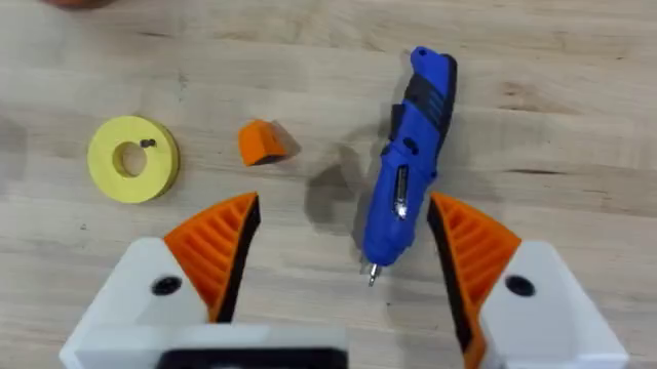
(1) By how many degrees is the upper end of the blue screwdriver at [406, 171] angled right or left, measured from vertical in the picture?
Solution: 17° right
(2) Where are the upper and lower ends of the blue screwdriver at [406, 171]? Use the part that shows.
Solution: [442, 51] and [372, 286]
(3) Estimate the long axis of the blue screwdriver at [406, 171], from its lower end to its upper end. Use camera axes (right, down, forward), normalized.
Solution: [0.28, -0.96, -0.07]
